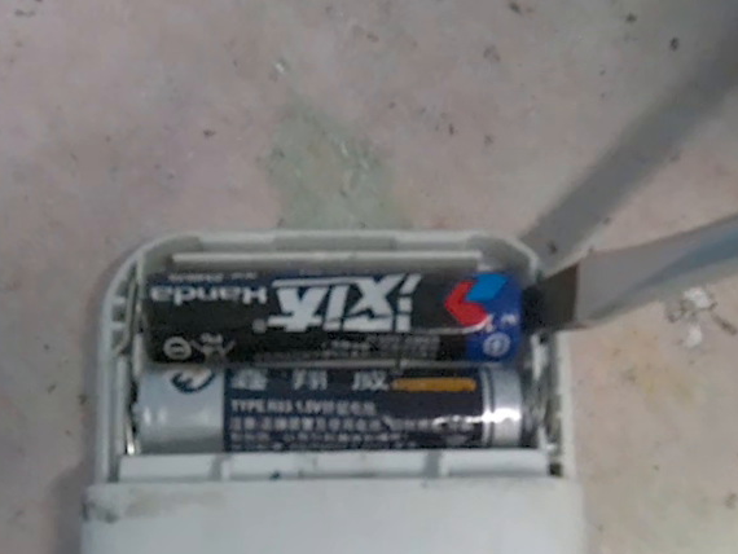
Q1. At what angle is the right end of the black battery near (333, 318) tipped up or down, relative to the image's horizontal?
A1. 0 degrees

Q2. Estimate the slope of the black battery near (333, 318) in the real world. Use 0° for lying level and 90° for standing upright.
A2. 1 degree

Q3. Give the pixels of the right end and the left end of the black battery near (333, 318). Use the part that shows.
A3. (523, 319) and (142, 318)

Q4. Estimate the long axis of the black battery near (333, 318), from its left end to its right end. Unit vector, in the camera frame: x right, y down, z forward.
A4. (1.00, 0.01, 0.02)

